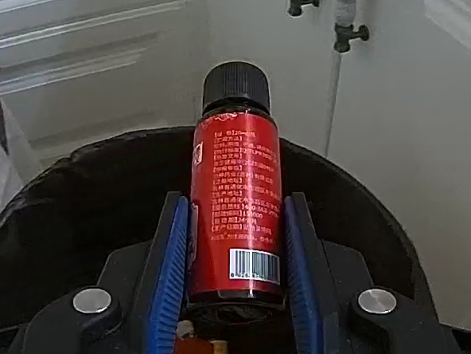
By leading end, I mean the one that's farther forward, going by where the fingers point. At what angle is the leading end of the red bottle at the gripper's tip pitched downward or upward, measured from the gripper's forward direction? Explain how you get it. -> Ends: upper (x=233, y=61); lower (x=238, y=308)
Axis, lower to upper (right, down, forward): (-0.01, -0.87, 0.50)
Fingers: (0.00, -0.43, 0.90)
Result: Up by 35°.
